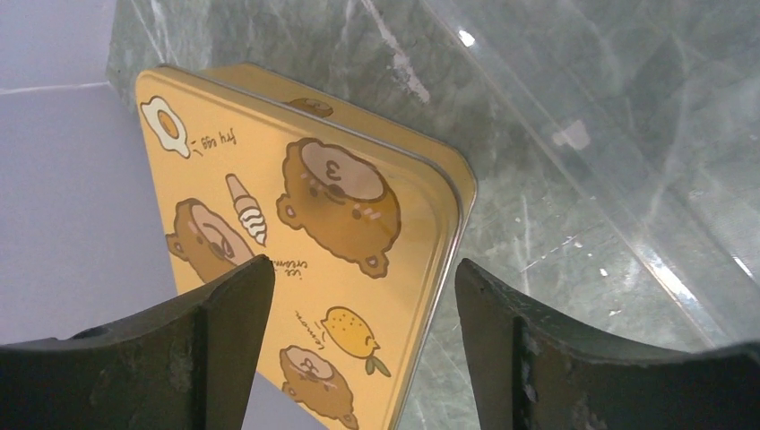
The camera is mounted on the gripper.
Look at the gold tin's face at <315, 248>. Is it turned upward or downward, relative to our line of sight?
downward
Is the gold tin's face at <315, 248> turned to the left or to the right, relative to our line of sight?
to the left
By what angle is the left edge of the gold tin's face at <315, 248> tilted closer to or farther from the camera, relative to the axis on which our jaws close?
farther from the camera by 31 degrees
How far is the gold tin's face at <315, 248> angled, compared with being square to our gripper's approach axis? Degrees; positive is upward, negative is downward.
23
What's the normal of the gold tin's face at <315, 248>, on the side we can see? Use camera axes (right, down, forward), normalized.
(-0.52, 0.39, -0.76)
